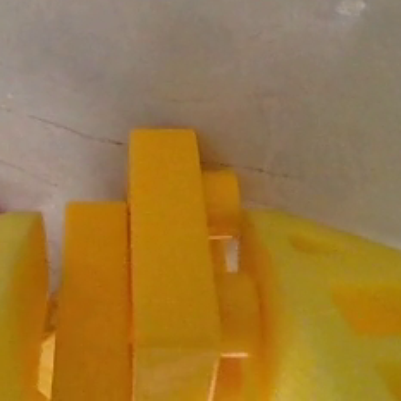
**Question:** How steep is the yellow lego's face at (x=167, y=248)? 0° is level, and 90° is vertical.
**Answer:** 87°.

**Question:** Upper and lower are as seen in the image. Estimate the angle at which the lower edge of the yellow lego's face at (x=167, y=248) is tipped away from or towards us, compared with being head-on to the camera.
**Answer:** 33° towards.

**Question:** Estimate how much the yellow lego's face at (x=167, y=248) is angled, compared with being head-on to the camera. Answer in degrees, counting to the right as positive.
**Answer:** -2

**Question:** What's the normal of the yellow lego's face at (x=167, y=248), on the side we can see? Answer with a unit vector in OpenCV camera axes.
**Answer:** [0.00, -0.60, -0.80]

